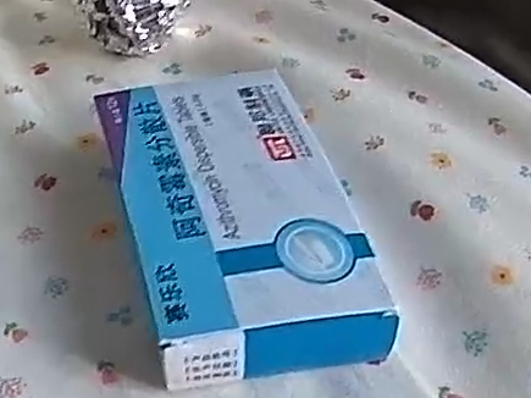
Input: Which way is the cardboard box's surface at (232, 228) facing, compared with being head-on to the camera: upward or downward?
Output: Up.
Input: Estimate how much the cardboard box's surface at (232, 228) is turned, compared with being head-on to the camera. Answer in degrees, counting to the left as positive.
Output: -1
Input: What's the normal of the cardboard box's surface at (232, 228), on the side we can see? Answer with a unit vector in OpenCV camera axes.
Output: [0.04, -0.72, -0.70]
